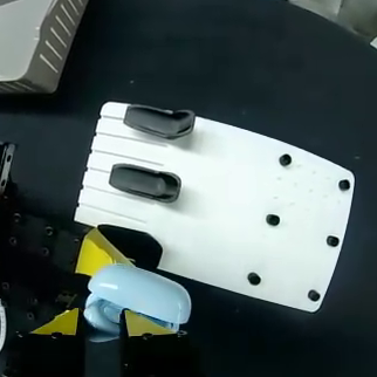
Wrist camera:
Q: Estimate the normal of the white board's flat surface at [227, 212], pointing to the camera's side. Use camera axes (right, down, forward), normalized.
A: [-0.02, -0.06, -1.00]
